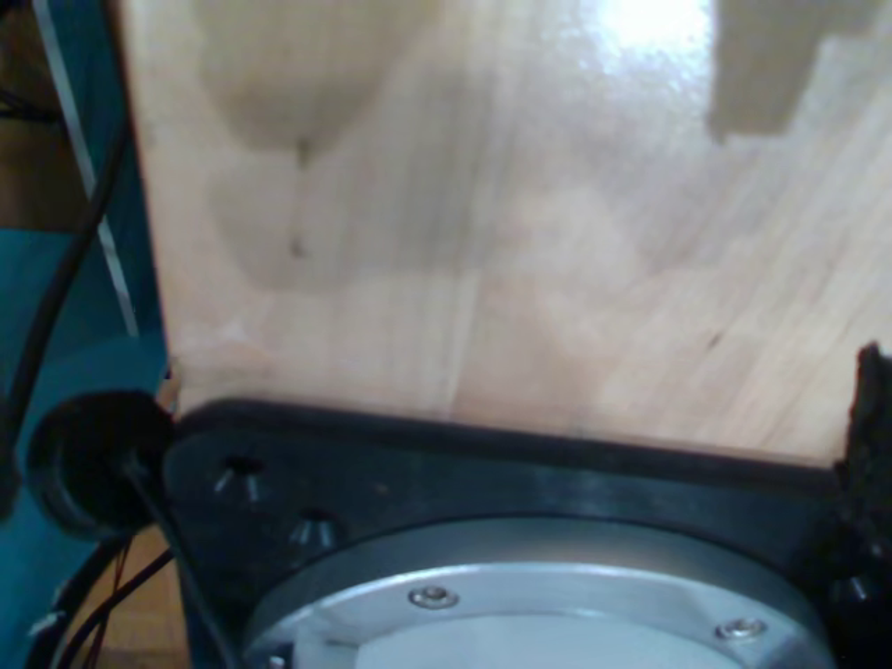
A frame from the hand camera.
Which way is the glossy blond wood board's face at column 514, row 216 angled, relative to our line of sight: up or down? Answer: down
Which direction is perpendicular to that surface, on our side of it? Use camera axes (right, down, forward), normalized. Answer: (-0.03, 0.68, -0.73)
